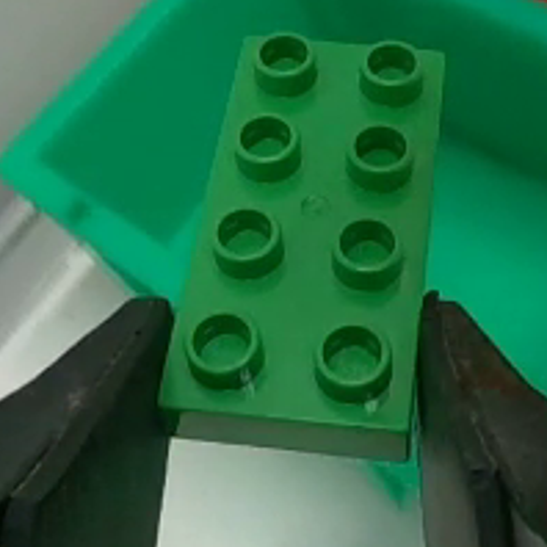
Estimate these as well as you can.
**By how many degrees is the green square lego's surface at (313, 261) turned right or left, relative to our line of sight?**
Left by 1 degree.

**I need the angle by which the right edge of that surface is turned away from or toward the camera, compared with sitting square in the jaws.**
Away by 1 degree.

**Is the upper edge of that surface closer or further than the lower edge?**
Further.

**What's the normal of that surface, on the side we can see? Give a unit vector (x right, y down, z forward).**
x=-0.04, y=-0.52, z=-0.85

